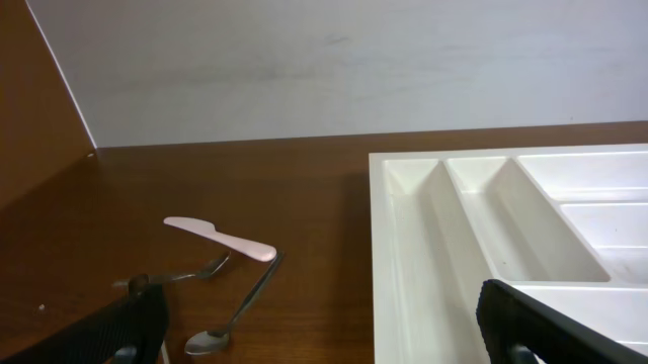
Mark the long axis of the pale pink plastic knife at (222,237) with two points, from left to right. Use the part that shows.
(166,215) and (274,258)
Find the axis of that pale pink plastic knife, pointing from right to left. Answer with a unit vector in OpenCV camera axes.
[-0.84, -0.19, 0.51]
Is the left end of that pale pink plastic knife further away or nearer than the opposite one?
Further away
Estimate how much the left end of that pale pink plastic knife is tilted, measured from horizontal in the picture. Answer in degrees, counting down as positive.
-22
